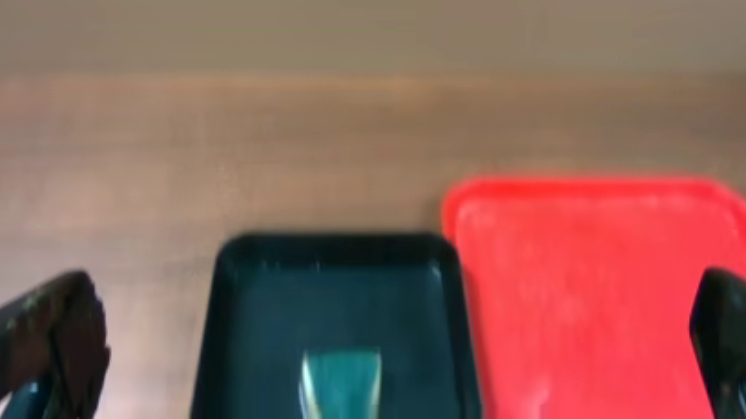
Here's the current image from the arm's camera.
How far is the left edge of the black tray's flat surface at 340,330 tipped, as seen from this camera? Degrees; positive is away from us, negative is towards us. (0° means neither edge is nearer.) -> 0
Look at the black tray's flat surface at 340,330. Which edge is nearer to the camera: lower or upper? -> the lower edge
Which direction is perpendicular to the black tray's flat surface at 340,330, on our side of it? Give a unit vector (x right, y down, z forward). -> (0.05, -0.59, -0.81)
